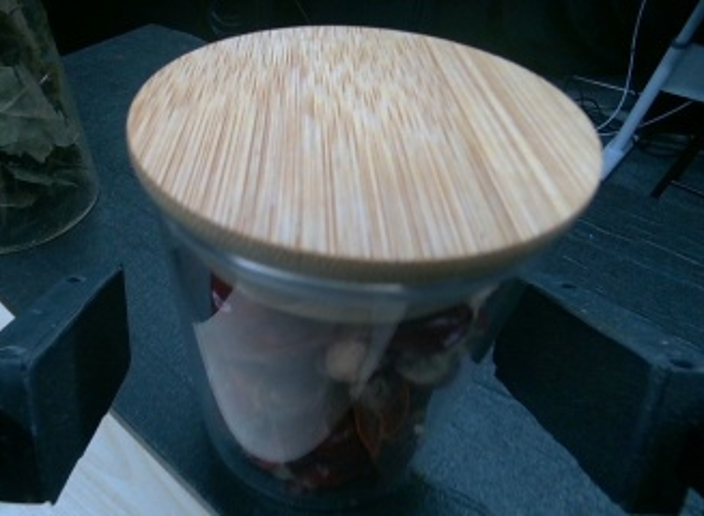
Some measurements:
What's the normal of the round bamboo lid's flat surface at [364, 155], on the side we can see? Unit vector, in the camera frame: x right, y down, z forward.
x=0.13, y=-0.70, z=-0.70
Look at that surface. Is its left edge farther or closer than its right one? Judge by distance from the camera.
Closer.
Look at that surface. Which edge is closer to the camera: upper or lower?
Lower.
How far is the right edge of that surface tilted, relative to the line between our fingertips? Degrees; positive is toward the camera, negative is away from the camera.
0
